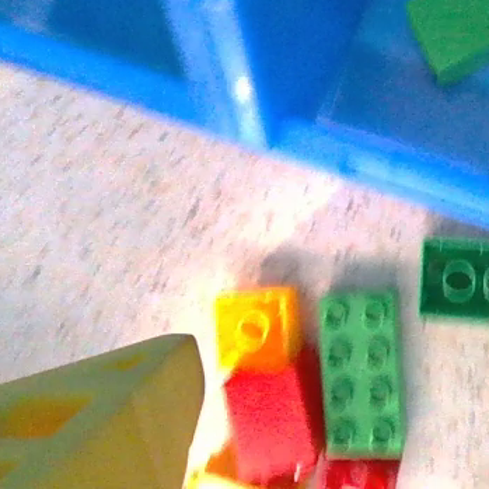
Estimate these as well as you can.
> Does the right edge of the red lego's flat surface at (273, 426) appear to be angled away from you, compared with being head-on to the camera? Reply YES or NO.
NO
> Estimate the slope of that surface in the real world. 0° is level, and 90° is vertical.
3°
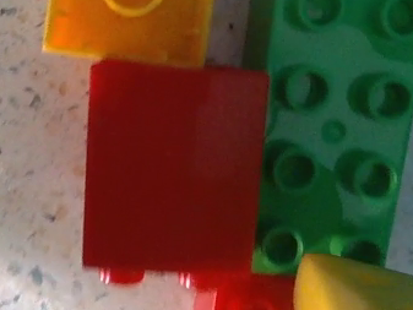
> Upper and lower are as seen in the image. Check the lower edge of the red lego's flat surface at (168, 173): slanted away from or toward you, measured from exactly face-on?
away from me
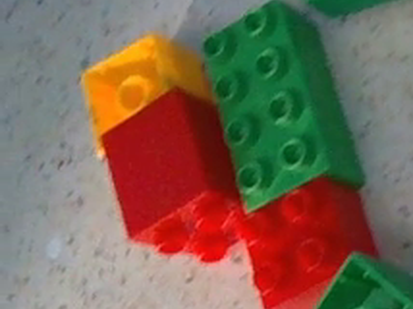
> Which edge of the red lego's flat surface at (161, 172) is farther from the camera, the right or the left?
the left edge
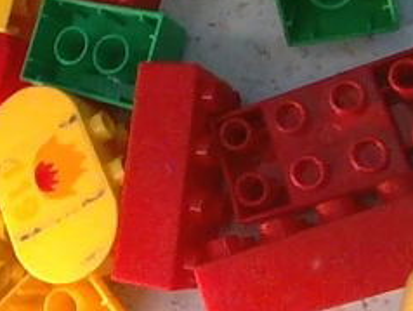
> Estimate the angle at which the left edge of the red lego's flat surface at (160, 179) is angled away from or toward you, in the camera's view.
24° away from me
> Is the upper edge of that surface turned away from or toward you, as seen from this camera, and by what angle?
6° away from me
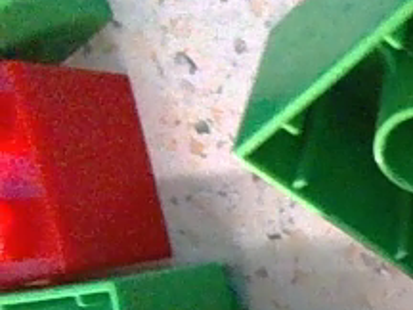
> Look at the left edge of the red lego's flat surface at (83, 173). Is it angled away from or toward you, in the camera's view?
toward me
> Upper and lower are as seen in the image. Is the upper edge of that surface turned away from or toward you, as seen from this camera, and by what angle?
17° away from me
